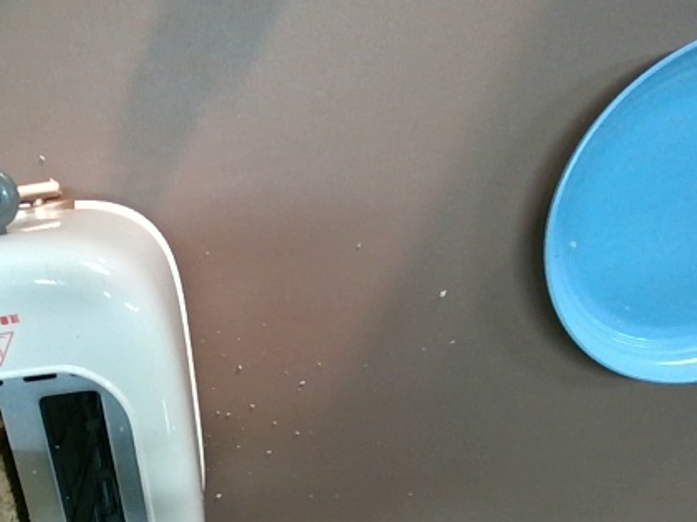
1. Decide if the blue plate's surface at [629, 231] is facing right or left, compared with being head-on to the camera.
right
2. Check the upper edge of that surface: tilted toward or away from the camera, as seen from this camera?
toward the camera
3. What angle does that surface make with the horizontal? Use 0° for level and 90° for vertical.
0°
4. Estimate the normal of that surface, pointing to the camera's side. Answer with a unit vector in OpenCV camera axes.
[0.26, 0.17, -0.95]
